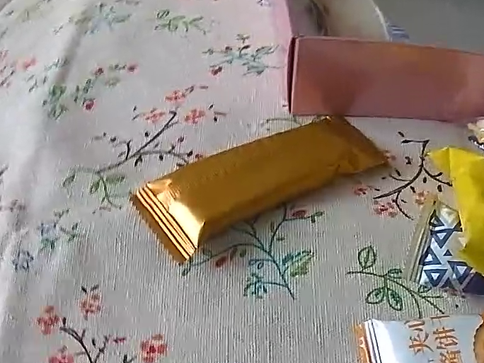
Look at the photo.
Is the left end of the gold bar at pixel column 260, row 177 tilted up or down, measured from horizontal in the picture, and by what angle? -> Down by 22°
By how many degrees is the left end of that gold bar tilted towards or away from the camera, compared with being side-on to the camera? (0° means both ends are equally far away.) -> Towards the camera by 22°
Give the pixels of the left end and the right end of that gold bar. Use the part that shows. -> column 143, row 229 and column 379, row 135
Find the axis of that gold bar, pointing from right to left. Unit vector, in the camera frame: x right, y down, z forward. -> [-0.88, 0.36, -0.32]
